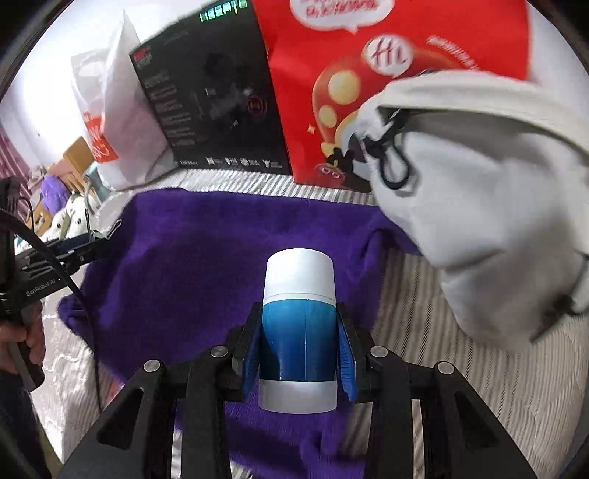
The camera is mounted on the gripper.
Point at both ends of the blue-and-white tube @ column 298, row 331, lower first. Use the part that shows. column 299, row 413 and column 298, row 248
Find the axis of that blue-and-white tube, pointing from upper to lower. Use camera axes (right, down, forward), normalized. (0.00, 0.88, -0.47)
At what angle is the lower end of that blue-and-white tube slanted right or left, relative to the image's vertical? 0 deg
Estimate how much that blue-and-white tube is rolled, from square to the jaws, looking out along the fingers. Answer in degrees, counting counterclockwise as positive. 0
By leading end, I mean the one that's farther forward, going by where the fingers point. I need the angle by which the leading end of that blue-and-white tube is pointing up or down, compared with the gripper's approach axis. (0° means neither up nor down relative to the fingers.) up by 50 deg
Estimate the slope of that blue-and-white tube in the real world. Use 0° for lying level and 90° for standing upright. 9 deg
